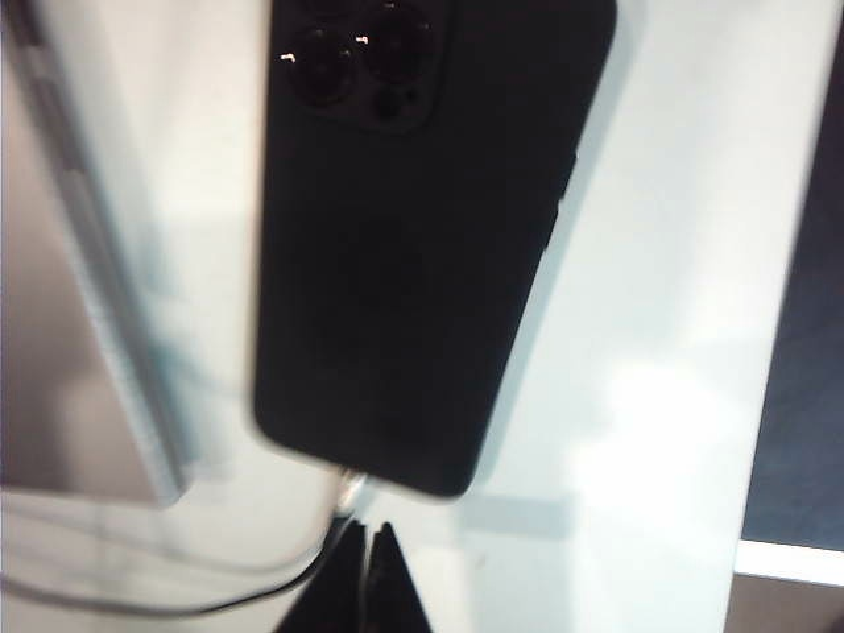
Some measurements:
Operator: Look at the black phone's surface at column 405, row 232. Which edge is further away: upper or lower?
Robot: Lower
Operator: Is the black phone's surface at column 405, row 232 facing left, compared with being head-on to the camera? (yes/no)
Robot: Yes
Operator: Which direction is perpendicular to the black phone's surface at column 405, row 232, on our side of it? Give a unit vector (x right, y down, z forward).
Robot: [-0.24, 0.46, -0.85]
